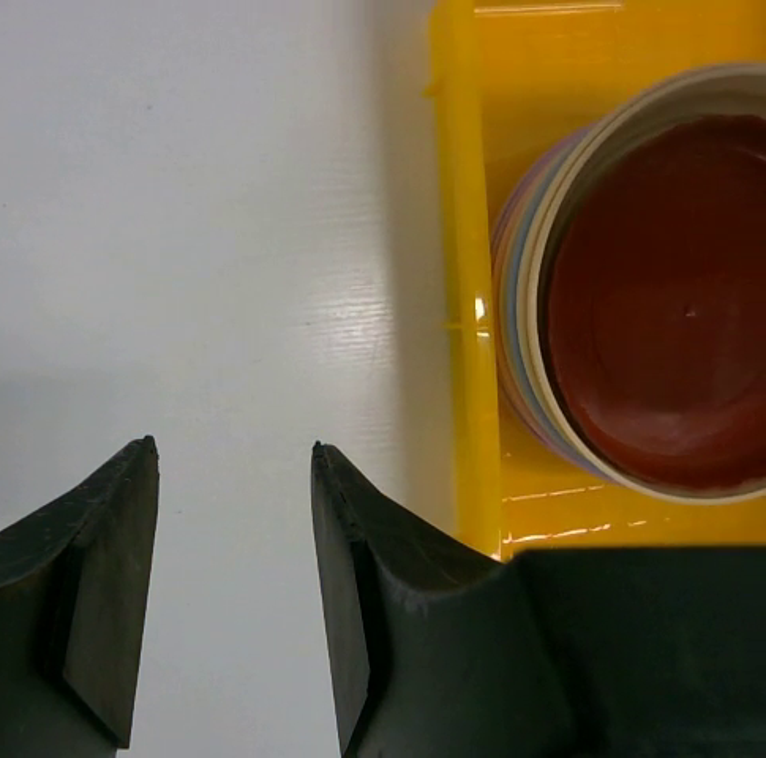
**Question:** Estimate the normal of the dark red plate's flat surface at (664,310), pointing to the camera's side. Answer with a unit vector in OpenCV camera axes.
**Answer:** x=0.30, y=0.13, z=-0.95

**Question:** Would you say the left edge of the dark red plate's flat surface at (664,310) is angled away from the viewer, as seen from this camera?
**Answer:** Nope.

